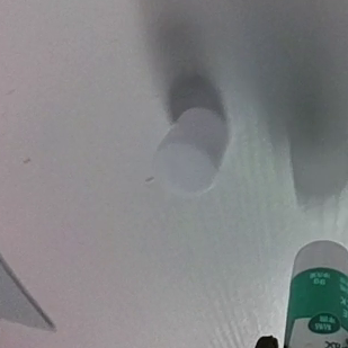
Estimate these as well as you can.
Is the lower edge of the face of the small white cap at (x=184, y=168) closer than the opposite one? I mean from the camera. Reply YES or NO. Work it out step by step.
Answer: Normal (right, down, forward): [-0.34, 0.53, -0.77]
Result: NO
